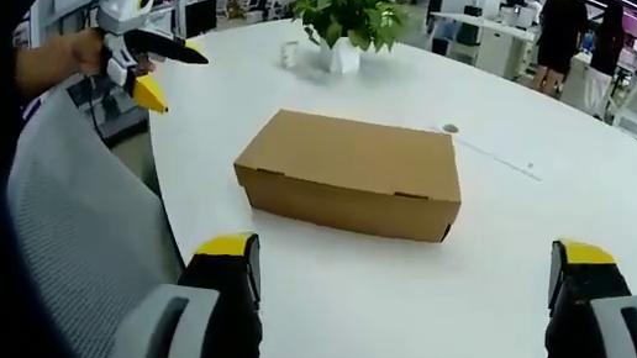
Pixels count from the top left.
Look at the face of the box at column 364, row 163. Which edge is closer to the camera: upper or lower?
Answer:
the lower edge
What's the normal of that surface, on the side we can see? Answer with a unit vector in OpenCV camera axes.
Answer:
[-0.06, -0.73, -0.68]
